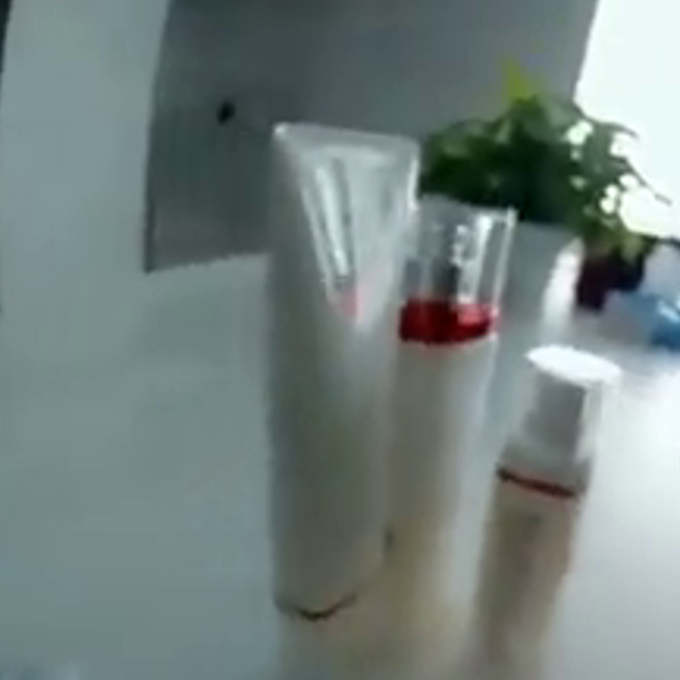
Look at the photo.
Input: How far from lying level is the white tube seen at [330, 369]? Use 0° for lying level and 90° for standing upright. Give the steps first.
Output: Ends: lower [332, 618]; upper [343, 126]
Axis, upper to lower (right, down, forward): x=-0.01, y=0.97, z=0.23
Up: x=0.05, y=-0.97, z=-0.26
Result: 88 deg.
